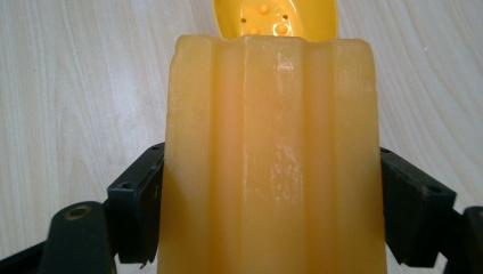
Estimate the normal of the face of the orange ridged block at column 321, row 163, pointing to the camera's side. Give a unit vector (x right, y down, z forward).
[-0.01, -0.12, -0.99]
